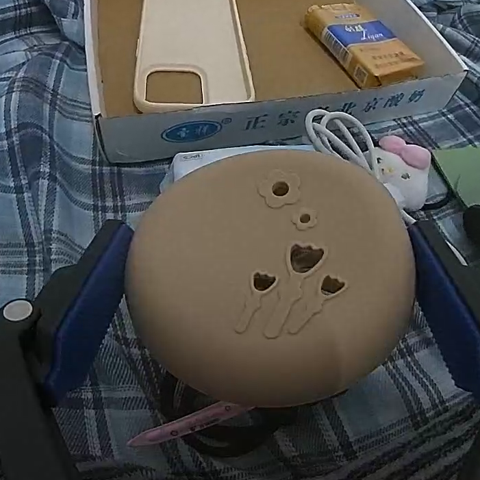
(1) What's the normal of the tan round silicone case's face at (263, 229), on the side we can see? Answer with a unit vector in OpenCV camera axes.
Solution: [-0.05, -0.55, -0.84]
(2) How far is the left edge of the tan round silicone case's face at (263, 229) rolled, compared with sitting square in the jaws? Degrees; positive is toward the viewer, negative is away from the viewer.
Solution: -1
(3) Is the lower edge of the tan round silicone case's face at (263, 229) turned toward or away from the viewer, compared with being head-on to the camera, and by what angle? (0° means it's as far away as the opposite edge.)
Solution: 35° toward the viewer
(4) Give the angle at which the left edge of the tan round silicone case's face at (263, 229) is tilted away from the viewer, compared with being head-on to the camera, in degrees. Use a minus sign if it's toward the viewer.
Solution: 1
